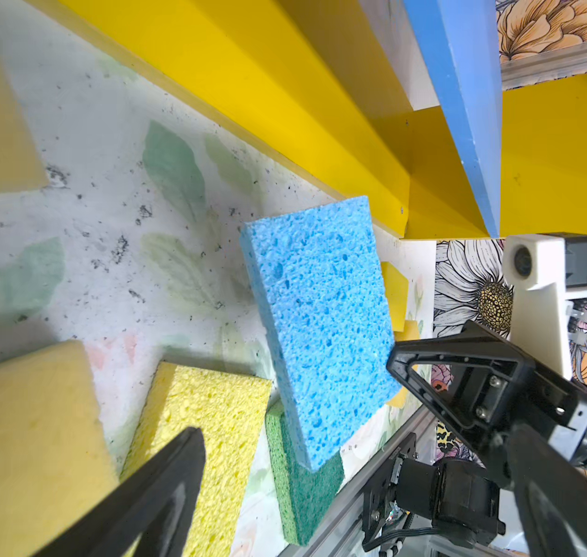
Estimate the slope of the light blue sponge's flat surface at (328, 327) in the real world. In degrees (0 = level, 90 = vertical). 21°
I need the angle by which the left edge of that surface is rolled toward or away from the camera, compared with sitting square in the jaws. 41° toward
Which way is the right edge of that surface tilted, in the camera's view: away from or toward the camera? away
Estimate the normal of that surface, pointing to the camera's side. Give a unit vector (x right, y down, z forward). [0.50, 0.01, -0.87]
